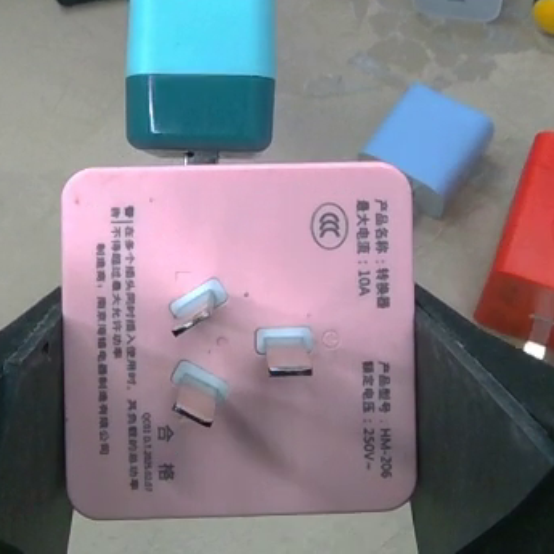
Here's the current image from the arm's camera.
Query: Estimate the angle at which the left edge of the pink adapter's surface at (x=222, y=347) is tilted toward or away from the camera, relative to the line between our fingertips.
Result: toward by 2°
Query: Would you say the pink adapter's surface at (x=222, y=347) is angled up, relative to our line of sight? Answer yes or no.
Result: no
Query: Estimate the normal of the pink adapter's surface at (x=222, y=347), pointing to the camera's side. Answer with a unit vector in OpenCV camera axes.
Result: (0.07, 0.12, -0.99)
